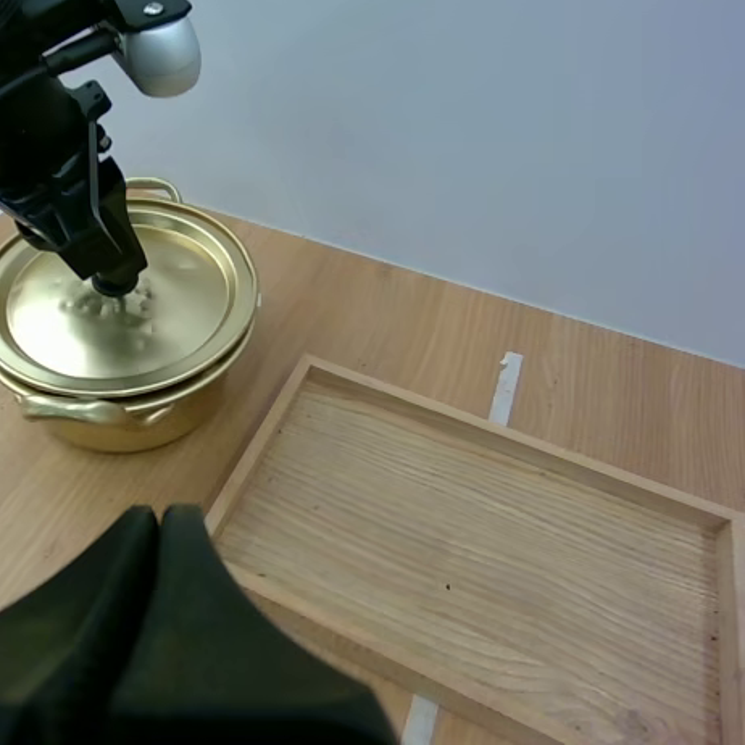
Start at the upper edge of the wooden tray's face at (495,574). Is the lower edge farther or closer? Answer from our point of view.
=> closer
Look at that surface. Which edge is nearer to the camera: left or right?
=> left
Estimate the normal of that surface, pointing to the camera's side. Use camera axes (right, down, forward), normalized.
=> x=0.17, y=-0.66, z=-0.73
